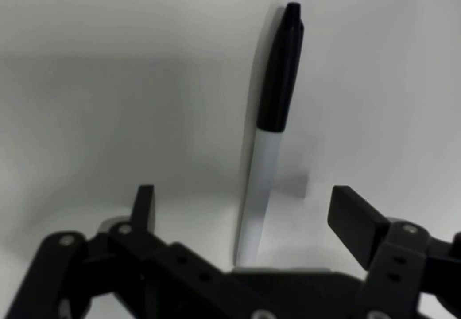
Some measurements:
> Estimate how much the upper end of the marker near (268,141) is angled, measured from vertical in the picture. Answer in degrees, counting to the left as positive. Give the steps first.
Ends: upper (294,2); lower (244,268)
Result: -11
